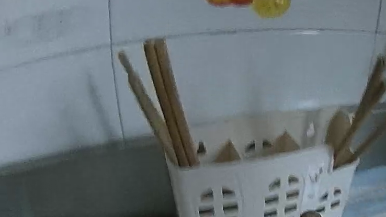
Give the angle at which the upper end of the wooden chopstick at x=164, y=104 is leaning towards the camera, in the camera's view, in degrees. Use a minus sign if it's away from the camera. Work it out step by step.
Ends: upper x=147, y=40; lower x=185, y=167
Axis, lower to upper (right, down, forward): (-0.21, -0.80, -0.57)
Result: 34
